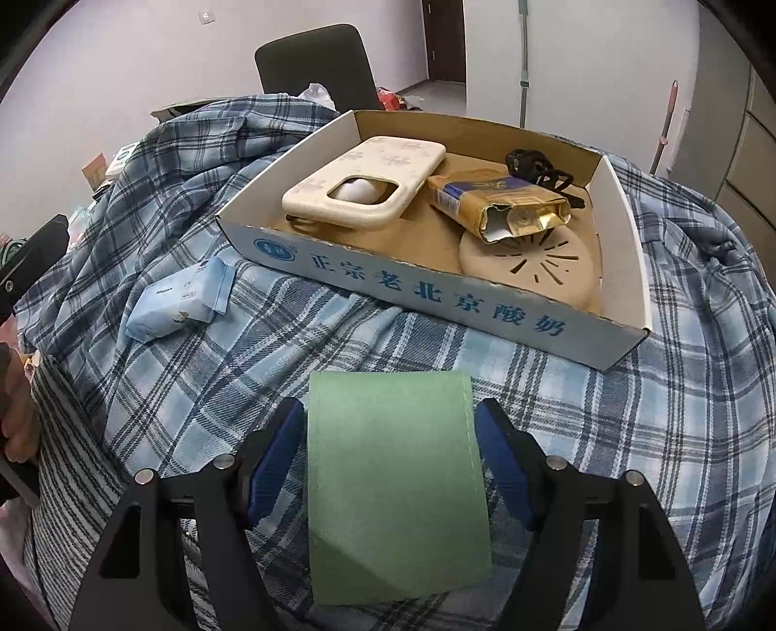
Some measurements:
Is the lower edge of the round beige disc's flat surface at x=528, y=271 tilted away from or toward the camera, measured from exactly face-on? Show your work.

Normal (right, down, forward): x=-0.02, y=-0.65, z=-0.76
Result: toward

